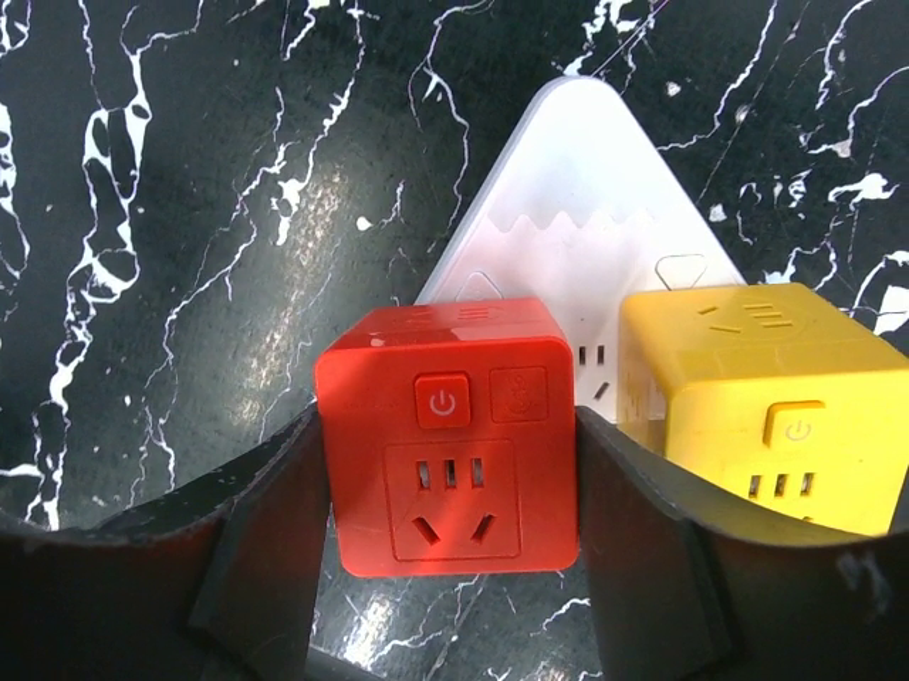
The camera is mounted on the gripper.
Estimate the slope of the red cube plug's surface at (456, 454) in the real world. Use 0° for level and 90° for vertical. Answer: 3 degrees
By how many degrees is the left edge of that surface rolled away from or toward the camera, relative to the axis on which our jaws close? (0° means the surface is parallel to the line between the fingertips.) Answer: Away by 1 degree
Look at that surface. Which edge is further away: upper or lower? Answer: Lower
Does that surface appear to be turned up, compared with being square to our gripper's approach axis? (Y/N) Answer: Y
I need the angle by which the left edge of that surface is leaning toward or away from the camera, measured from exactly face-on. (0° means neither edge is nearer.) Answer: Away by 2 degrees
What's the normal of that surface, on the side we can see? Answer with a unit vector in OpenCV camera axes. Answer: (-0.04, 0.24, -0.97)
